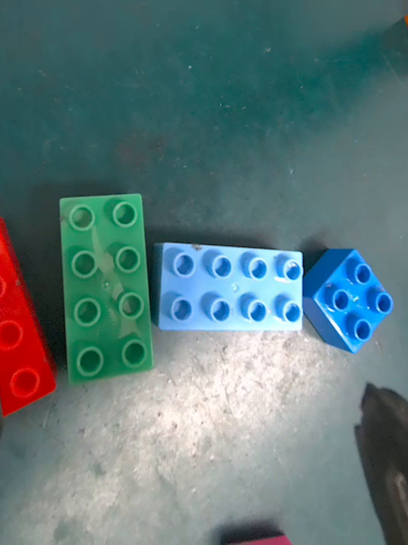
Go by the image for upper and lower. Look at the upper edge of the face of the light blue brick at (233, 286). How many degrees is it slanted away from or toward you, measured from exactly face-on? 2° toward
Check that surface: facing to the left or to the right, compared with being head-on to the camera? right
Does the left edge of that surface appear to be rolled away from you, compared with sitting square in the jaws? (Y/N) N
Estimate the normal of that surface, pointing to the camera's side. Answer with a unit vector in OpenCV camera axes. x=0.31, y=0.01, z=-0.95
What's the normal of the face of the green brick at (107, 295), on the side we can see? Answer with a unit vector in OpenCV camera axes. x=0.27, y=0.02, z=-0.96
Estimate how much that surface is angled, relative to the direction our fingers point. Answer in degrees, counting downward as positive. -36
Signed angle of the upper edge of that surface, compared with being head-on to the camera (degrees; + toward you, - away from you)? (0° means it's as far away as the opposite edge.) 4
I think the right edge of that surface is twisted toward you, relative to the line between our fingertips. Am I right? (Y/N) N
